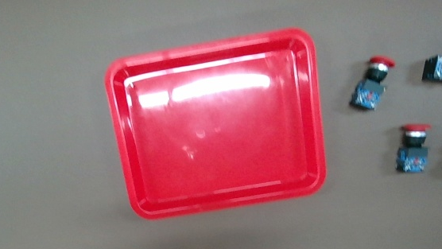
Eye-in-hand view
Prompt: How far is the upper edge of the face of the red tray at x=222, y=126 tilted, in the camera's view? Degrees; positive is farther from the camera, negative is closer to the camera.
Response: 1

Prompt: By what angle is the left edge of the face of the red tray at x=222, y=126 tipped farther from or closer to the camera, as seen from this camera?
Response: Closer by 4°.

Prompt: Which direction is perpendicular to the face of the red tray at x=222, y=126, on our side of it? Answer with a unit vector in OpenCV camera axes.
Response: [0.07, -0.02, -1.00]

